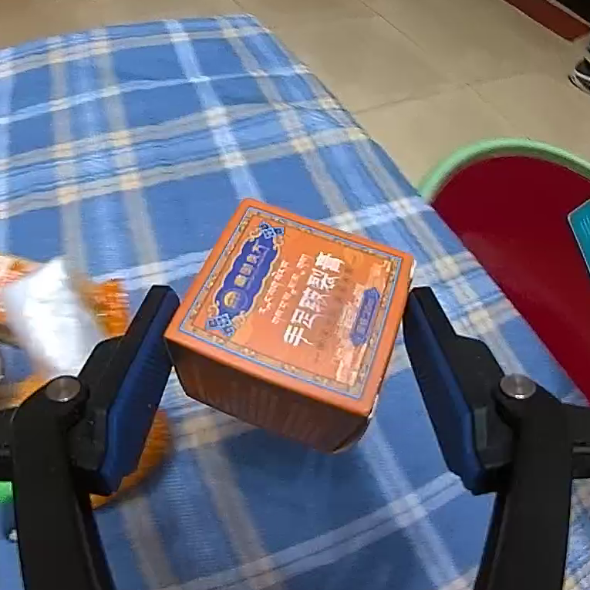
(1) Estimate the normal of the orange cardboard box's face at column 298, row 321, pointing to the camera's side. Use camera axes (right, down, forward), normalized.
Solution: (0.06, -0.47, -0.88)
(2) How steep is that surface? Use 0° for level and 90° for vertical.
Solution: 4 degrees.
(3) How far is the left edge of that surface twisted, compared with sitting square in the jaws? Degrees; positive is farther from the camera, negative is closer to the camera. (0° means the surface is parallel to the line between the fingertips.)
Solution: -3
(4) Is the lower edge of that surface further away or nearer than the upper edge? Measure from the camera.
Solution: Nearer.
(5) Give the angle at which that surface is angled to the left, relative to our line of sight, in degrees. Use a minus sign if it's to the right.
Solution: -4
